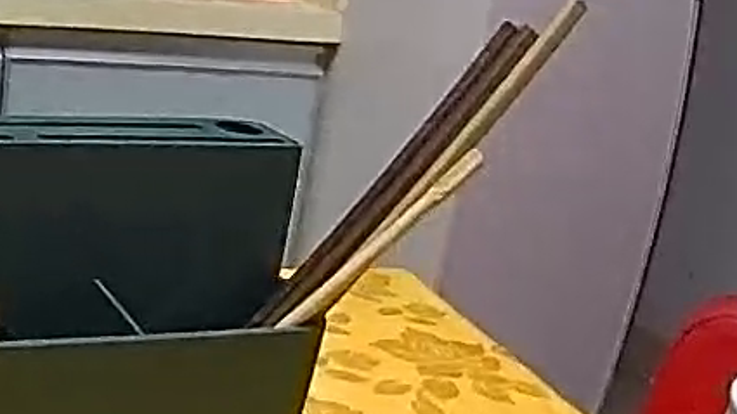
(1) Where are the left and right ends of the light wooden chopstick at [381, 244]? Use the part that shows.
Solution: [279, 334] and [480, 150]
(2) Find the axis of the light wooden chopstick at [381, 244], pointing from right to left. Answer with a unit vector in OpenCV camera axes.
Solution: x=-0.76, y=0.65, z=0.03
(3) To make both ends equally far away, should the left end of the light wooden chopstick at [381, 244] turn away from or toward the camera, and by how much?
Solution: turn it toward the camera by 2°
